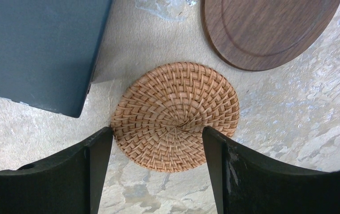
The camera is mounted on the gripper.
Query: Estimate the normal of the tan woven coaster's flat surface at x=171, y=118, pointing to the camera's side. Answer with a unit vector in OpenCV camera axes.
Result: (0.15, 0.44, -0.89)
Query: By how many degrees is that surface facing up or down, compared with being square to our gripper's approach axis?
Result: Up by 24°
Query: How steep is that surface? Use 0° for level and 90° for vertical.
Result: 2°
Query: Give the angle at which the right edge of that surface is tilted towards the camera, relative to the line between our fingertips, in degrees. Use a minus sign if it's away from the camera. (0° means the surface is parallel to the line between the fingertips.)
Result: -6
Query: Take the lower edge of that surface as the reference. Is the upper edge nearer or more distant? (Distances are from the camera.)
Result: Nearer
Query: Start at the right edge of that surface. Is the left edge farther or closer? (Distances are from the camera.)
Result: Closer
